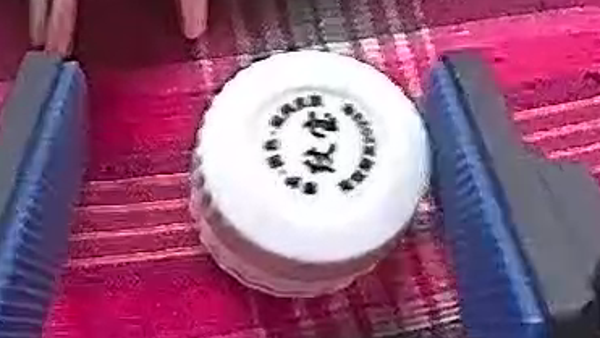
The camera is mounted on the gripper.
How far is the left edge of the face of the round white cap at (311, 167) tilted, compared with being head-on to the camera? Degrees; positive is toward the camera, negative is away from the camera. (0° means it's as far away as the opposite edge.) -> 10
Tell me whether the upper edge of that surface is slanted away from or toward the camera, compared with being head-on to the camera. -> away
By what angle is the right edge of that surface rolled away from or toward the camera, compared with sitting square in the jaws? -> 5 degrees away
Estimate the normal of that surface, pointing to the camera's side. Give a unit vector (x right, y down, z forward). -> [0.15, -0.32, -0.94]
